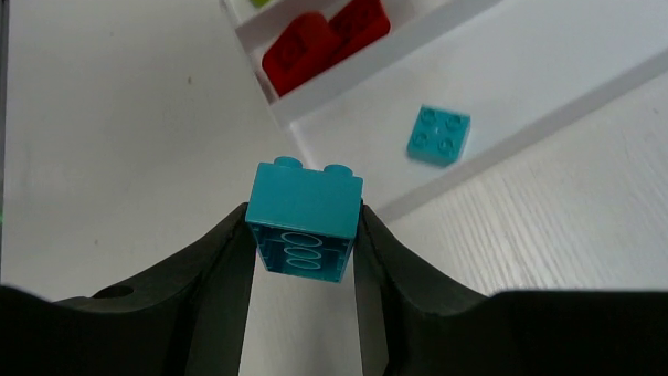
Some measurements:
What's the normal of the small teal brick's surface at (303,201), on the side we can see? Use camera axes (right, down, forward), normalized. (0.07, -0.34, -0.94)
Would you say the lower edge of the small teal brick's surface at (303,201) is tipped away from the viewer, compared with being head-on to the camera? no
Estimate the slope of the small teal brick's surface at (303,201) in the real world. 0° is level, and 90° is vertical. 21 deg
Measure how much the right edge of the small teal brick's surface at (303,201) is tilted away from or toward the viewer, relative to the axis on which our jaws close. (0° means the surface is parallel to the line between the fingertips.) away from the viewer by 3 deg
